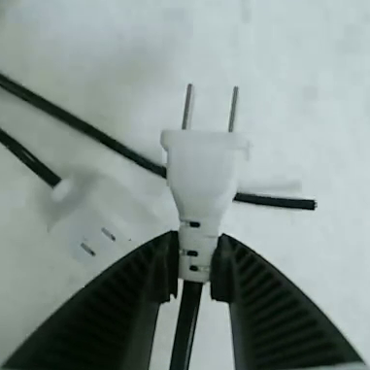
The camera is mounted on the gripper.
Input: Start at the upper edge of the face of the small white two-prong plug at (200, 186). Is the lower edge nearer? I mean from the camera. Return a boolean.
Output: false
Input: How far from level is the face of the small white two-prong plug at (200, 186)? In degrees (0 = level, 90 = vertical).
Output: 14 deg
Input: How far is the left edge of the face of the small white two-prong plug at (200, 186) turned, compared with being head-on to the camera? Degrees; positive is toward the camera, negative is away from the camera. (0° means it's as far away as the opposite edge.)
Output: -5
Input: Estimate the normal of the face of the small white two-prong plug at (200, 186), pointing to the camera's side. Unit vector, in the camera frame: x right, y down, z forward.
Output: (-0.12, 0.30, -0.95)
